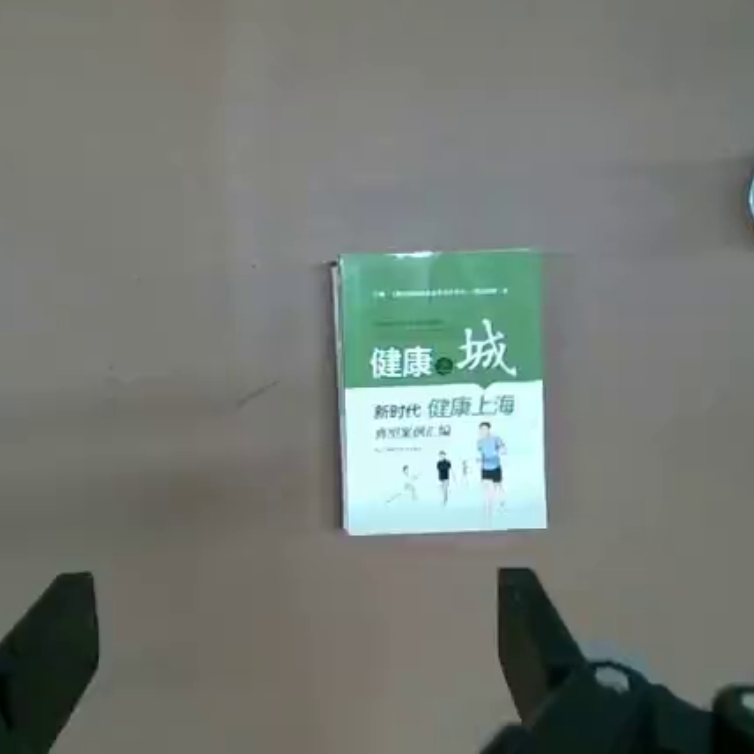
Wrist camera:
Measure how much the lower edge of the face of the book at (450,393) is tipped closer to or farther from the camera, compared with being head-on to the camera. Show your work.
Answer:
Normal (right, down, forward): x=0.11, y=0.09, z=-0.99
Result: 7° farther
